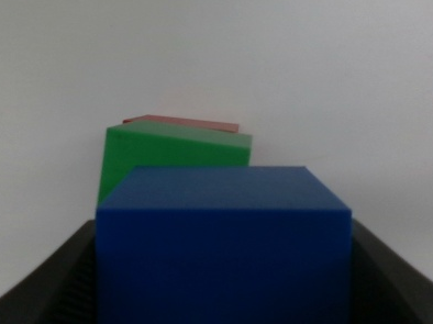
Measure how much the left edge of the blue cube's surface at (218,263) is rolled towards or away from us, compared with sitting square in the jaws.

3° towards.

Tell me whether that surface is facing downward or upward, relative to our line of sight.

Down.

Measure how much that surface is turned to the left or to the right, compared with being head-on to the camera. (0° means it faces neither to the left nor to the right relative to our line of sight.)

5° right.

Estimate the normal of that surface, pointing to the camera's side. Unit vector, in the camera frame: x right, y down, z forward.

(0.08, 0.15, -0.99)

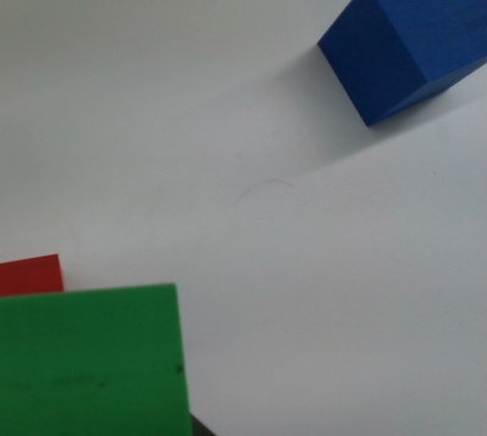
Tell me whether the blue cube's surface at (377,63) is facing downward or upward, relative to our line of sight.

Down.

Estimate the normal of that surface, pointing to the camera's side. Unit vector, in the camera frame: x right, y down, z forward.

(-0.79, 0.42, -0.46)

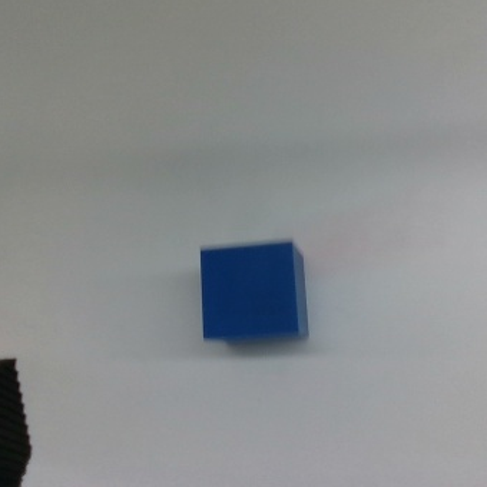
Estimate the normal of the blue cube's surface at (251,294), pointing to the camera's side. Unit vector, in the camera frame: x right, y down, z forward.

(-0.23, -0.14, -0.96)

